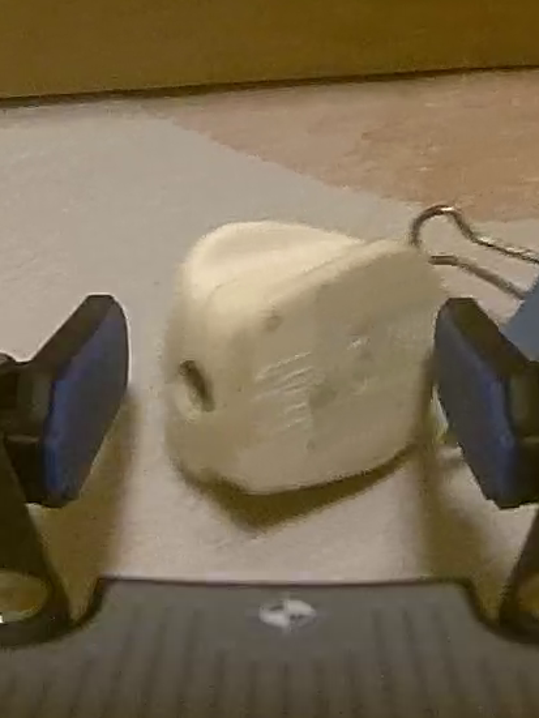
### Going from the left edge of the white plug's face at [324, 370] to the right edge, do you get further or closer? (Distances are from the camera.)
Further.

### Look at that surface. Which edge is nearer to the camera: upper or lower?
The upper edge.

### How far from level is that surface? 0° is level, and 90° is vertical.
61°.

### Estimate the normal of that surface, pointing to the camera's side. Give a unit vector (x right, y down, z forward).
(0.48, 0.46, -0.75)

